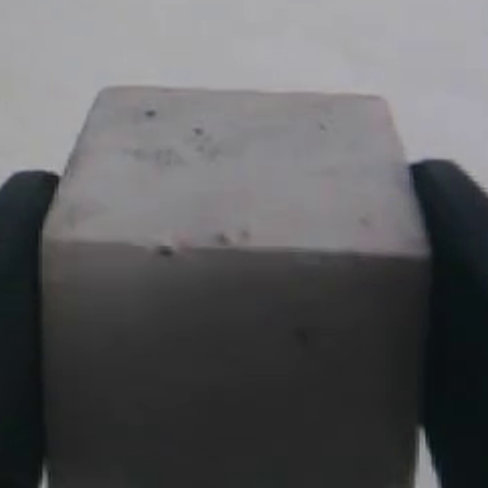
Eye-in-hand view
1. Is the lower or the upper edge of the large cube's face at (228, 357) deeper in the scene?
The lower edge
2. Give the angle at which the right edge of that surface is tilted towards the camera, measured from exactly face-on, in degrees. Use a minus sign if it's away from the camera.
1
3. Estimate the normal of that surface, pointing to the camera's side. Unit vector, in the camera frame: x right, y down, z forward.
(-0.01, 0.44, -0.90)
